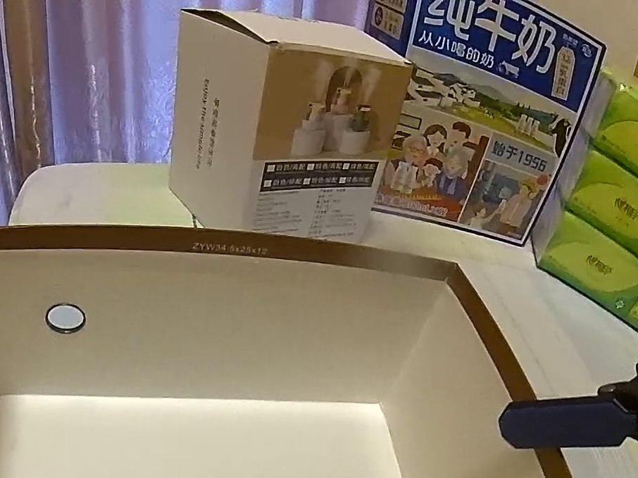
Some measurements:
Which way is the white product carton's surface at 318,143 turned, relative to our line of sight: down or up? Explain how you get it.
Normal (right, down, forward): x=0.53, y=0.56, z=-0.64
Result: Down
